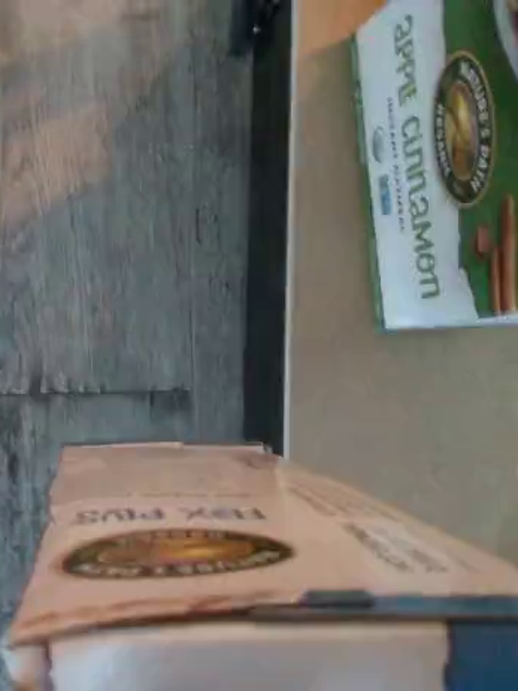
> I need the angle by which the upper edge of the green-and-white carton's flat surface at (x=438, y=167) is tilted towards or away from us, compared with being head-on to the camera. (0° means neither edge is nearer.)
Towards us by 7 deg.
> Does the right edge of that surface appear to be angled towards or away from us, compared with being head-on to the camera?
Towards us.
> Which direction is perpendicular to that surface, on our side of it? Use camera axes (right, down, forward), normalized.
(-0.95, 0.11, -0.30)
